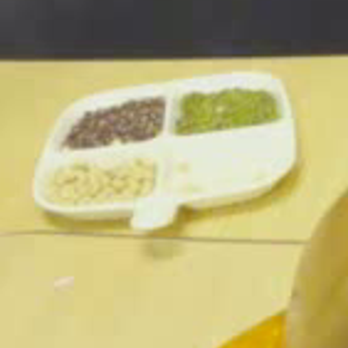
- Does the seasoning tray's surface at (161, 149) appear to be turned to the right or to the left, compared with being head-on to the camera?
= to the left
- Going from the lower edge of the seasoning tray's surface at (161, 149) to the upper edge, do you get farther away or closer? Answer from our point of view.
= farther away
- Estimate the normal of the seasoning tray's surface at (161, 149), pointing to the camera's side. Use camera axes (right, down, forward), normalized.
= [-0.17, -0.83, -0.53]
